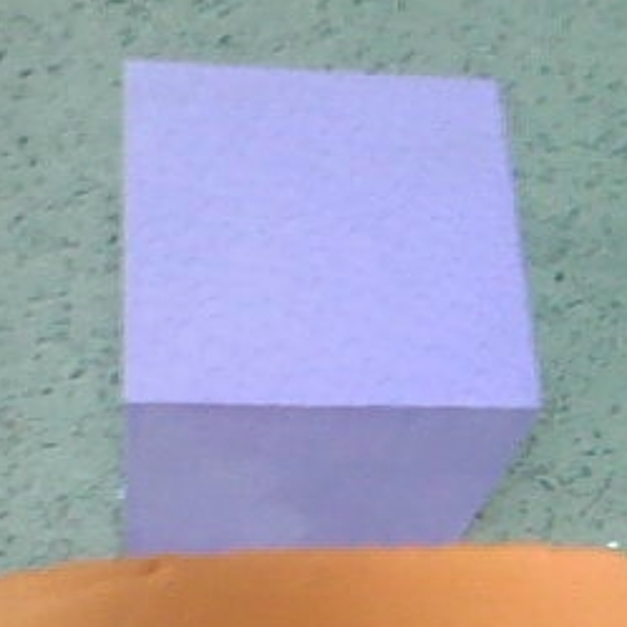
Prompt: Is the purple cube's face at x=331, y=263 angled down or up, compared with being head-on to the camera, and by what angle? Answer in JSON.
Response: {"direction": "up", "degrees": 36}

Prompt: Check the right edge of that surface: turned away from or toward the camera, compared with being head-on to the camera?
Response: Away.

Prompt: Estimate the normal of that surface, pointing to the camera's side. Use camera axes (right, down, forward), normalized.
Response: (0.11, -0.56, -0.82)

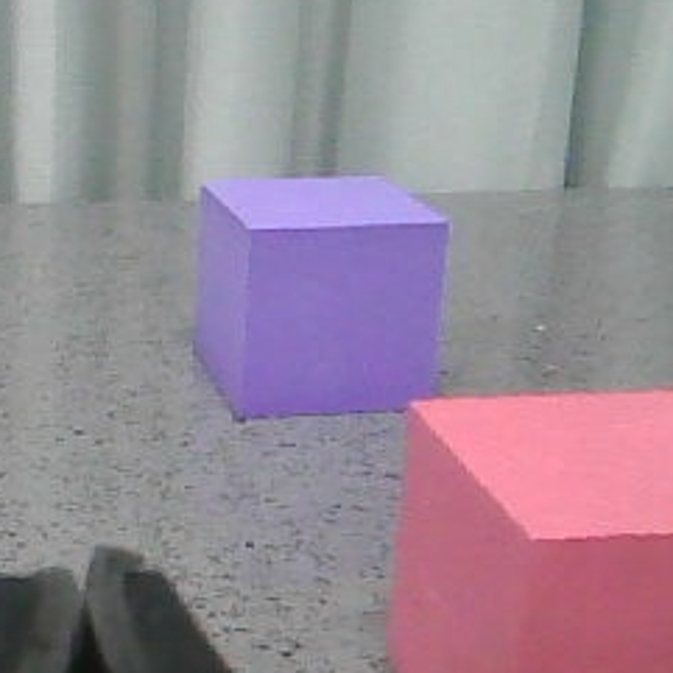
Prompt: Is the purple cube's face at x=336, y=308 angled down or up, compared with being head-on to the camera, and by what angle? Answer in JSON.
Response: {"direction": "down", "degrees": 22}

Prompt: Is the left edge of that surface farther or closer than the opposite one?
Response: Closer.

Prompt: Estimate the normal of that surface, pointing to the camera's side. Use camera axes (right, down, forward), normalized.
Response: (0.33, 0.37, -0.87)

